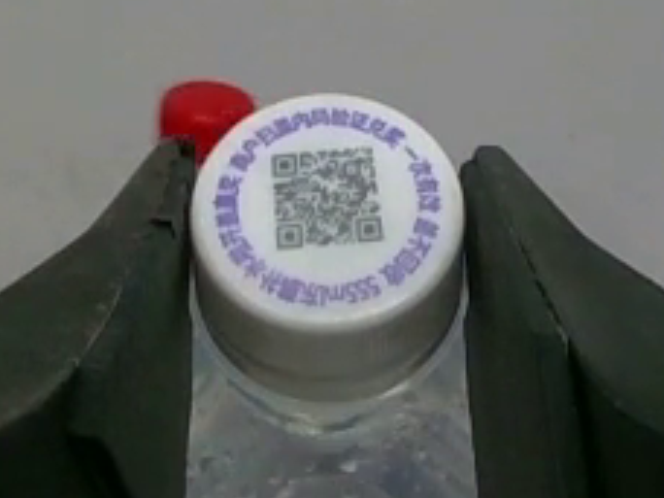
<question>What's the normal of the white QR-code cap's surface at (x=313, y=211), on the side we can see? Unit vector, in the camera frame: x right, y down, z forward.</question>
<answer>x=-0.06, y=-0.60, z=-0.80</answer>
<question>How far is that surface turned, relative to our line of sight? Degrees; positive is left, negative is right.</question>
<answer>5</answer>
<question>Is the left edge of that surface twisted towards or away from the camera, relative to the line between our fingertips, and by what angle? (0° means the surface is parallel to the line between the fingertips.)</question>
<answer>away from the camera by 3°</answer>
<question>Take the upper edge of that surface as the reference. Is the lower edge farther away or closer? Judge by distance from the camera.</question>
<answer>closer</answer>
